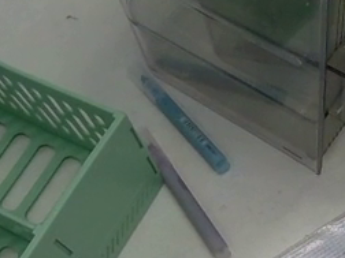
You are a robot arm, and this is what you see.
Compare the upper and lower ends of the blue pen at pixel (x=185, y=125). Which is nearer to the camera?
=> the lower end
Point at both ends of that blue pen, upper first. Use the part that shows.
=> (x=141, y=77) and (x=227, y=170)
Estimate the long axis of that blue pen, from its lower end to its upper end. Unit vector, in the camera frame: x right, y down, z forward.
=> (-0.55, -0.61, 0.57)
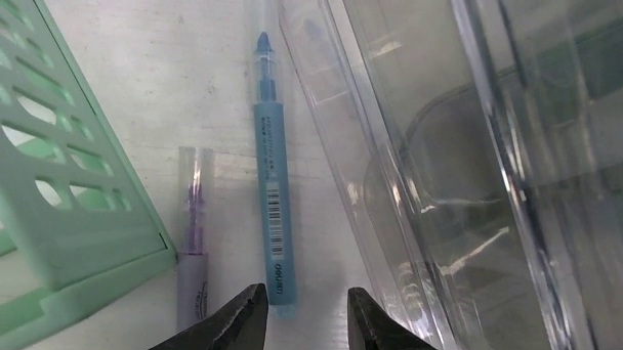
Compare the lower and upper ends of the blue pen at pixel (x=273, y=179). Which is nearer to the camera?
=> the lower end
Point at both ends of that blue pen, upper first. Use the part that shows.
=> (x=262, y=31) and (x=283, y=312)
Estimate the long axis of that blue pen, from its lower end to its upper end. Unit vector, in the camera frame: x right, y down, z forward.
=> (-0.07, -0.99, 0.14)
